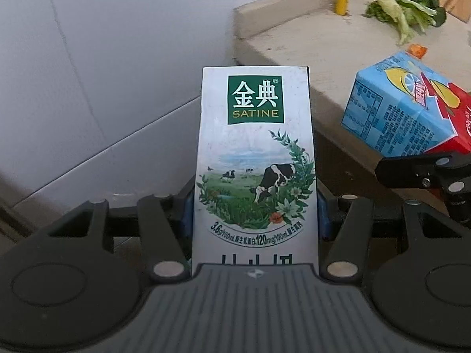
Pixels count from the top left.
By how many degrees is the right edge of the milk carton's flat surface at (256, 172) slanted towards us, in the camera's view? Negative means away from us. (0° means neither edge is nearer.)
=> 1
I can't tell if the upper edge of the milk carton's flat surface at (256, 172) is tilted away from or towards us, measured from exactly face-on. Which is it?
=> away
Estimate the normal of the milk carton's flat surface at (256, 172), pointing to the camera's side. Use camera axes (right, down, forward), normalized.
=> x=-0.08, y=-0.22, z=-0.97
